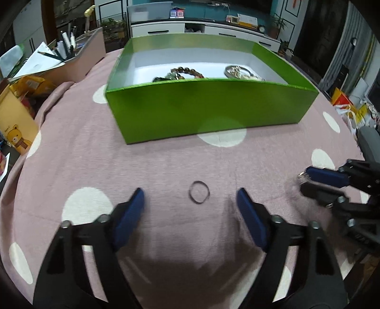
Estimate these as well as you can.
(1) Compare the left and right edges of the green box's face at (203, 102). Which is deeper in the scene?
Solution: The right edge.
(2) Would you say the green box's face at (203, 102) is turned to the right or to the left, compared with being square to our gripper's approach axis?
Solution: To the right.
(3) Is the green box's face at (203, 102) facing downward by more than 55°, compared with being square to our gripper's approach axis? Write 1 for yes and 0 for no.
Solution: 0
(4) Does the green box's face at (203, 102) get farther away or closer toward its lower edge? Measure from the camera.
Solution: Farther away.
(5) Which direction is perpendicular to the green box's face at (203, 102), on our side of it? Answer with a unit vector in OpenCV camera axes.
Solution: (0.22, 0.85, -0.48)
